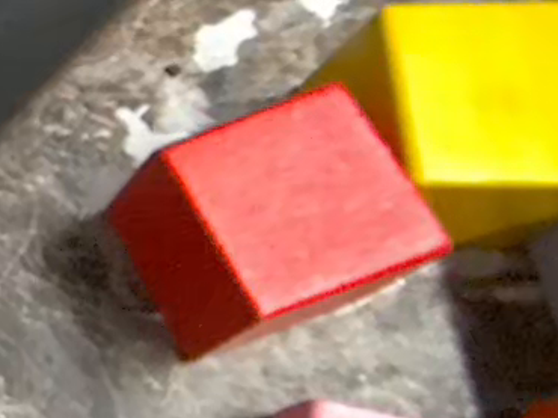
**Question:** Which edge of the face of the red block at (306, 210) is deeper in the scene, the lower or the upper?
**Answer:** The upper edge.

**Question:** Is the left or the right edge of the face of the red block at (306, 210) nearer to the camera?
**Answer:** The left edge.

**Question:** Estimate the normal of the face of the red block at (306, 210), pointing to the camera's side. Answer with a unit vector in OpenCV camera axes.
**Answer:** x=0.38, y=-0.30, z=-0.87

